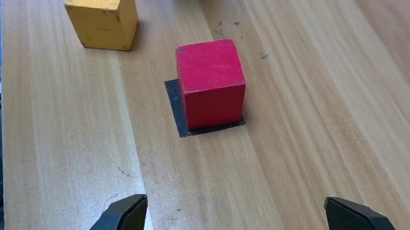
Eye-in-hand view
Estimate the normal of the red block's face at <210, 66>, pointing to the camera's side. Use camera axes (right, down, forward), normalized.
[-0.03, -0.60, -0.80]
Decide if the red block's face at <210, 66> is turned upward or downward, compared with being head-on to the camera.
up
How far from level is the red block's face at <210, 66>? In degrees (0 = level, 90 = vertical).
1 degree
